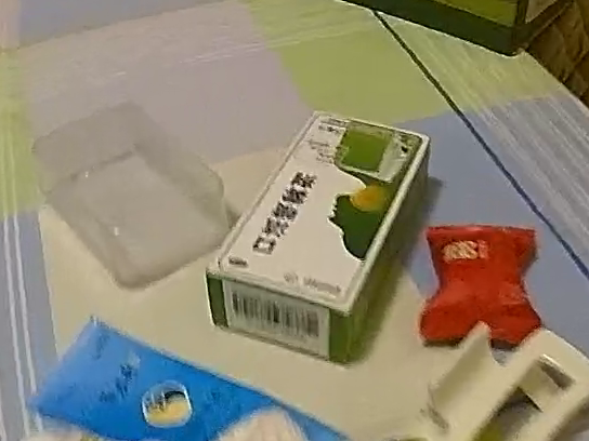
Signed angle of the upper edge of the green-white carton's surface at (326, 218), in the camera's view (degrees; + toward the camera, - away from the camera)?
-48
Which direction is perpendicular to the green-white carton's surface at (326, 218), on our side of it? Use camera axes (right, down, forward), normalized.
x=0.00, y=-0.74, z=-0.67
